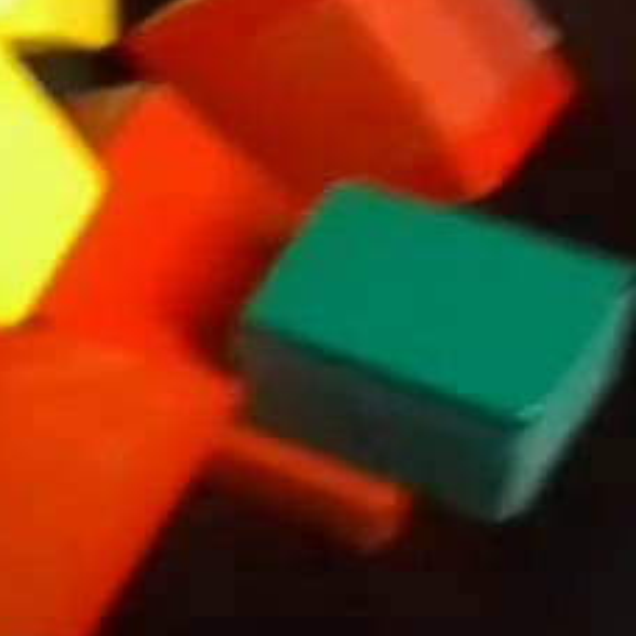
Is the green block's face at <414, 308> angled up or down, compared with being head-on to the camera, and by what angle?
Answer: 26 degrees up.
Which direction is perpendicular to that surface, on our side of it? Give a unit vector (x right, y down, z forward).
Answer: (-0.07, -0.43, -0.90)
